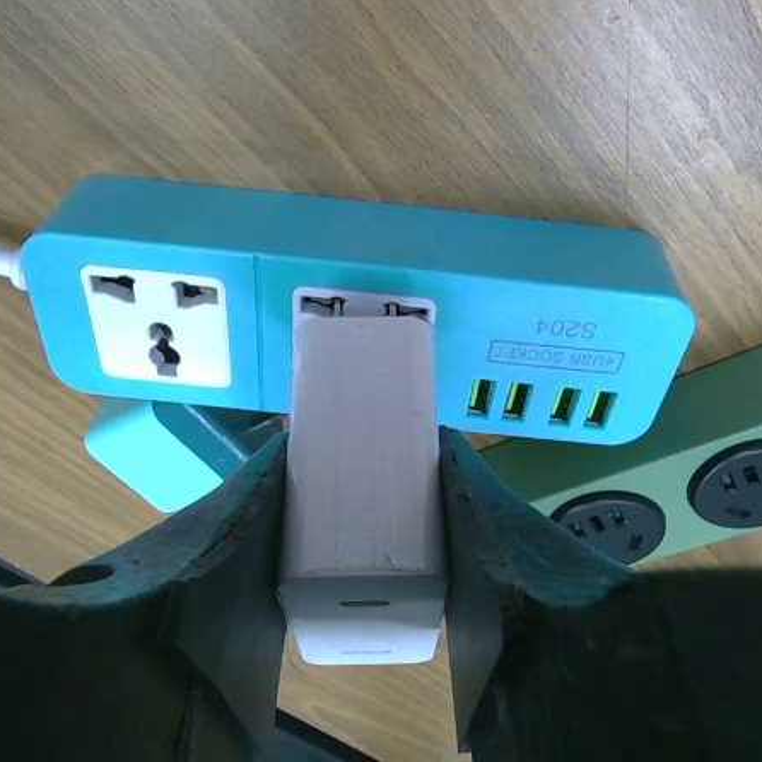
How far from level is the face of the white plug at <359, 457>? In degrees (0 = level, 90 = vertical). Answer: 77°
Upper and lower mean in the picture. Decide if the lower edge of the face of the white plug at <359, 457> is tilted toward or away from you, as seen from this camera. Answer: toward
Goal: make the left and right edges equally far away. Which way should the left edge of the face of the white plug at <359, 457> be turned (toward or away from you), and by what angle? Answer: turn it 2° toward me
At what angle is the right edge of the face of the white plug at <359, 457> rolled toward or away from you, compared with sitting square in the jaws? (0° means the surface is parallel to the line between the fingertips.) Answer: 1° away
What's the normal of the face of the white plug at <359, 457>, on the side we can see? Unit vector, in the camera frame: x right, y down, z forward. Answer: [-0.01, -0.59, -0.81]
